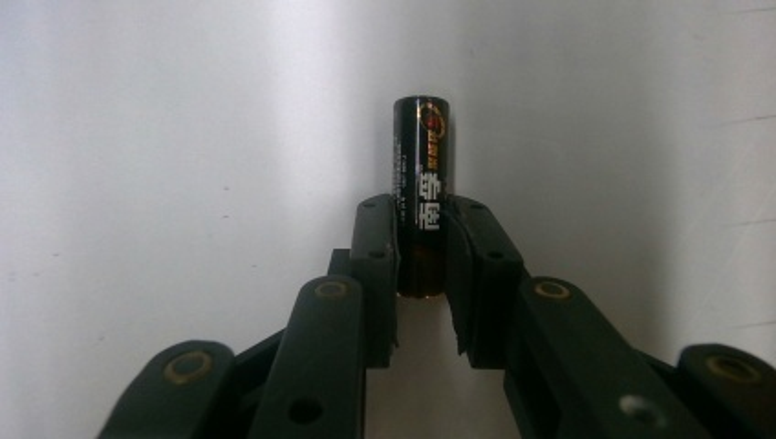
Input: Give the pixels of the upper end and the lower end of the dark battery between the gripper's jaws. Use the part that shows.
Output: (419, 95) and (422, 297)
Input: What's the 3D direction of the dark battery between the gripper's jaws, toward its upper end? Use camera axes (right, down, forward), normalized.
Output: x=-0.02, y=-1.00, z=-0.05
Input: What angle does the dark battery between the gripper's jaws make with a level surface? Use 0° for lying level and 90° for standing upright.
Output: 2 degrees
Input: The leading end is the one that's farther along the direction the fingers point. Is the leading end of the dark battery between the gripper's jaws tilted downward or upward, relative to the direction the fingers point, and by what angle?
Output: Up by 75 degrees
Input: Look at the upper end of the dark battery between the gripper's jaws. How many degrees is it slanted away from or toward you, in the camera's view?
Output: 0 degrees
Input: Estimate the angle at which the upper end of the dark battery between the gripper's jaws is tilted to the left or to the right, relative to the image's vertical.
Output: Left by 1 degree
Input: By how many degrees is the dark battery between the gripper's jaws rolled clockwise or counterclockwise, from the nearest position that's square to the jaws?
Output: CCW by 1 degree
